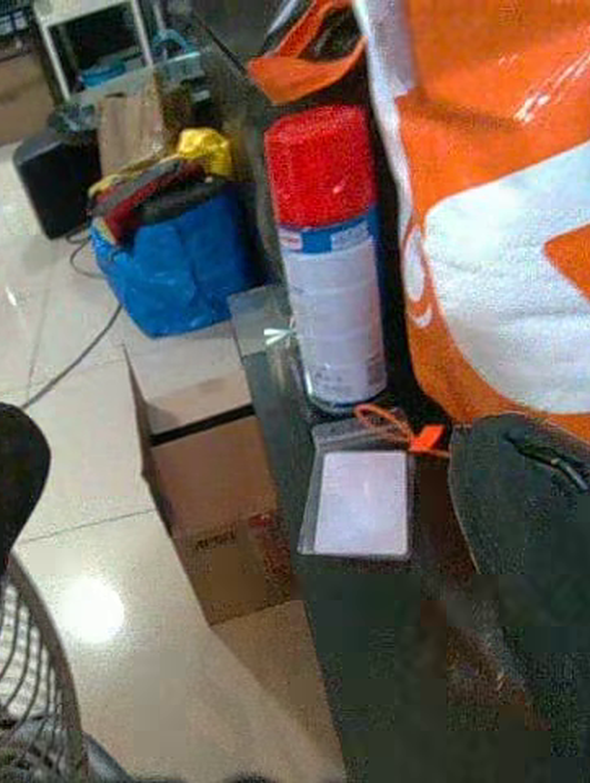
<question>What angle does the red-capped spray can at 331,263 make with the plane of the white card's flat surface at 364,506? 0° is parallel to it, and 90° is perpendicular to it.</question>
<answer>87°</answer>
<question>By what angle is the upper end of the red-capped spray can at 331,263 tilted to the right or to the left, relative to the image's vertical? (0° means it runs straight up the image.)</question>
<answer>to the left by 8°</answer>
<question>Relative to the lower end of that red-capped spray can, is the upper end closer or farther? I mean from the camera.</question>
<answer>closer</answer>
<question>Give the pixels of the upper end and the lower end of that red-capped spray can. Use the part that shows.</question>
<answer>308,110 and 351,407</answer>
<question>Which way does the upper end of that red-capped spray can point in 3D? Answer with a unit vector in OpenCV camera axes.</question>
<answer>(-0.16, -0.78, -0.60)</answer>
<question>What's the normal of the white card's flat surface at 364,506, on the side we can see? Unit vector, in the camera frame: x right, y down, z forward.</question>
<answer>(-0.15, -0.75, -0.65)</answer>
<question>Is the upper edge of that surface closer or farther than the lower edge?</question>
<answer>farther</answer>
